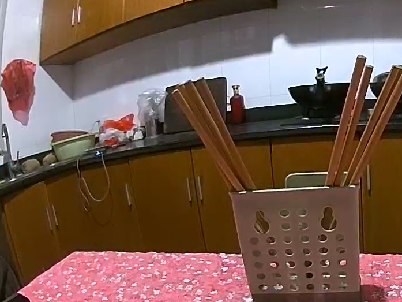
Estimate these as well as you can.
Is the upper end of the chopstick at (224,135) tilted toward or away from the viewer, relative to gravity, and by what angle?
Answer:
Toward by 11 degrees
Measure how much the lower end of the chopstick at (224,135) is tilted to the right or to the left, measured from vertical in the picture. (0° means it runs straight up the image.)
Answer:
Right by 25 degrees
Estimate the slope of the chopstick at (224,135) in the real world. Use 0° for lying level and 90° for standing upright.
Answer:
68 degrees
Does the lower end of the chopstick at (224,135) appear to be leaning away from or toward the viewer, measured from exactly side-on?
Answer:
Away
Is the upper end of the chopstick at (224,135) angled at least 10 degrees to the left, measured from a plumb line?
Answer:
Yes
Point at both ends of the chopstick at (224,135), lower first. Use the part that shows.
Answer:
(251,191) and (200,78)
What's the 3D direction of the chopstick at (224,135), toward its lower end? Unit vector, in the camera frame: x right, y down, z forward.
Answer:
(0.46, 0.86, 0.24)
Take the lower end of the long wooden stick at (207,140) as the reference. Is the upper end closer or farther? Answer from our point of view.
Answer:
Closer
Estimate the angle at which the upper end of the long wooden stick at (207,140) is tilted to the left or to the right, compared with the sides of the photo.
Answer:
Left by 32 degrees
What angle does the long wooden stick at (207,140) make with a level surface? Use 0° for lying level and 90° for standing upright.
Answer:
62 degrees
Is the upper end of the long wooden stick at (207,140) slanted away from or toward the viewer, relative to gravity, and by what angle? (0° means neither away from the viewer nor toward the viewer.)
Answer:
Toward by 12 degrees
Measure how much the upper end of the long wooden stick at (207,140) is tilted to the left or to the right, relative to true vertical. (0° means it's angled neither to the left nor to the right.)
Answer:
Left by 26 degrees
